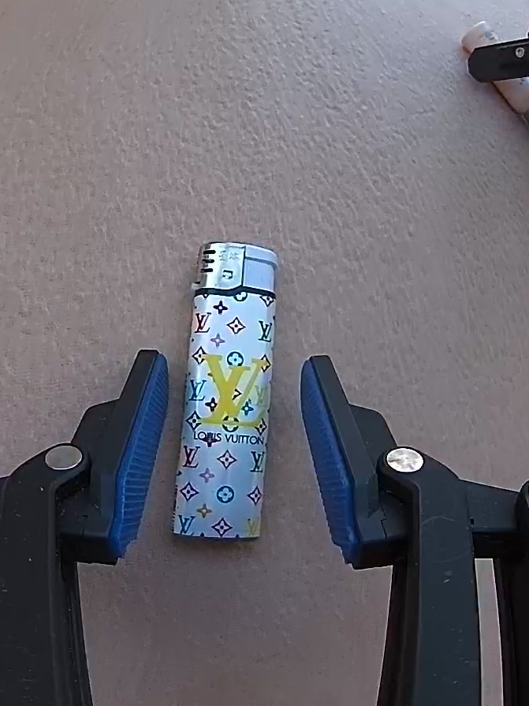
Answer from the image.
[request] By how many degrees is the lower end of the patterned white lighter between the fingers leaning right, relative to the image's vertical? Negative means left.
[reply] -4
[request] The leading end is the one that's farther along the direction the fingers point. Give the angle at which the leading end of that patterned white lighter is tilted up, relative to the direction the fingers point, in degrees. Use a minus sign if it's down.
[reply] 50
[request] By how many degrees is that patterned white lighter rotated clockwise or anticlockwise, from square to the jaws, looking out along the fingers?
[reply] Clockwise by 5 degrees.
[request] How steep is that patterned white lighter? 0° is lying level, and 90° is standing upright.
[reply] 1 degree.
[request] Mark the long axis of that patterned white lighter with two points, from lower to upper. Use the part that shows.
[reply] (x=216, y=538) and (x=239, y=243)
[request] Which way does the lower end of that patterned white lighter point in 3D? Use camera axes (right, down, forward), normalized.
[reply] (-0.05, 0.98, -0.20)
